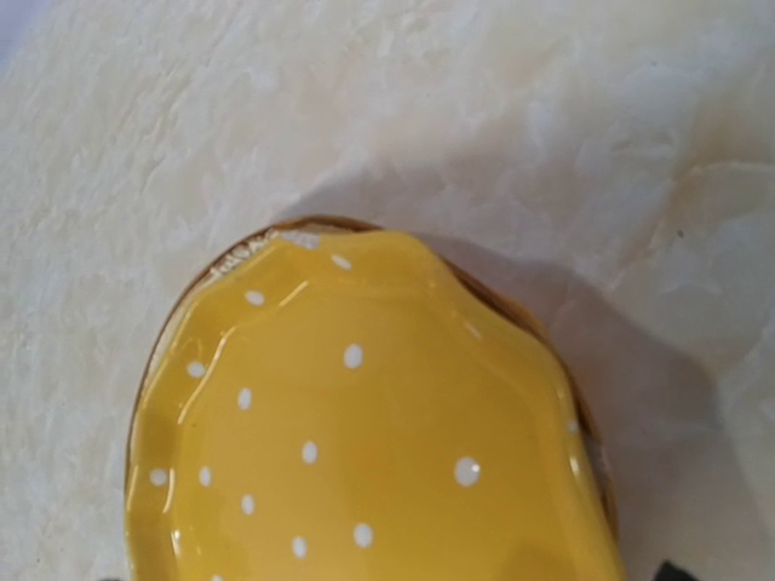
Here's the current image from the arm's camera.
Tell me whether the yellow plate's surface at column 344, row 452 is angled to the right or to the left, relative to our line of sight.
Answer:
Left
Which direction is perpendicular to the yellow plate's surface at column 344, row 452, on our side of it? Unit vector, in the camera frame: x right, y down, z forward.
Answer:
[-0.64, -0.14, -0.76]
